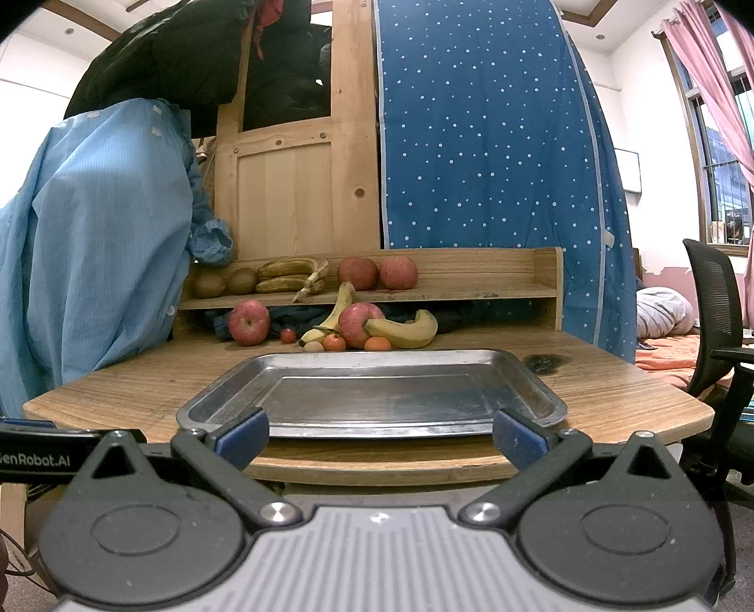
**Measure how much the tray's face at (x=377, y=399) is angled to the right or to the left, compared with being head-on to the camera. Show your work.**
Normal (right, down, forward): (-0.05, -0.99, -0.16)
Result: 7 deg to the left

